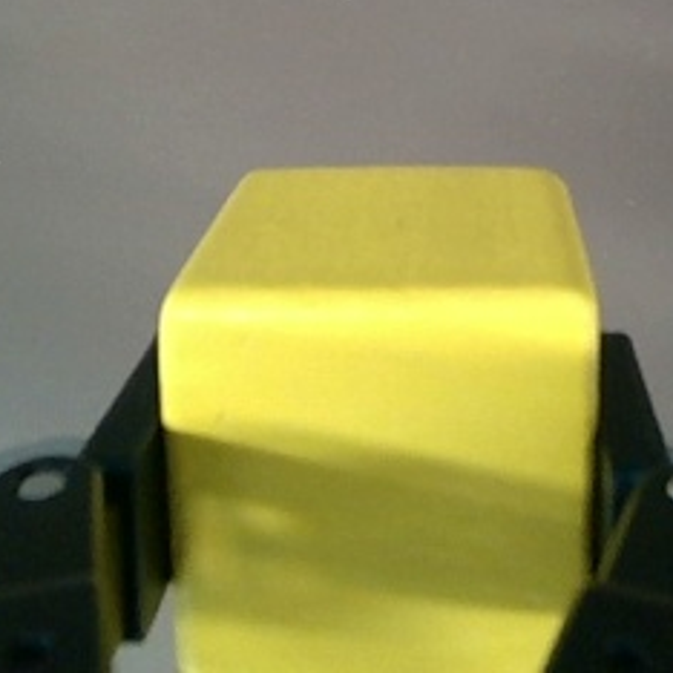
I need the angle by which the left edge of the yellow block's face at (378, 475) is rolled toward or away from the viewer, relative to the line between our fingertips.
away from the viewer by 1°
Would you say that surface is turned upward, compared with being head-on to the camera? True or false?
false
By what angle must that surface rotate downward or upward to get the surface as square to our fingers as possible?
turn it downward by 2°
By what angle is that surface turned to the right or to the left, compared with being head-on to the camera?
to the left by 5°
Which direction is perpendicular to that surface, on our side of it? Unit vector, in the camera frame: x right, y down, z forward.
x=-0.12, y=0.37, z=-0.92
